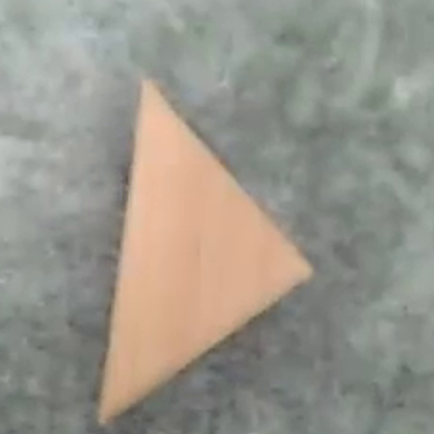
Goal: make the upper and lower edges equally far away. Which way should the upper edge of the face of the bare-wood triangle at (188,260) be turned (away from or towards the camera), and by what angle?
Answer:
turn it 8° towards the camera
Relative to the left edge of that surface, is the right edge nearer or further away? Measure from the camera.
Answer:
further away
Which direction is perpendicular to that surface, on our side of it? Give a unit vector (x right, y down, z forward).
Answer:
(0.17, -0.18, -0.97)
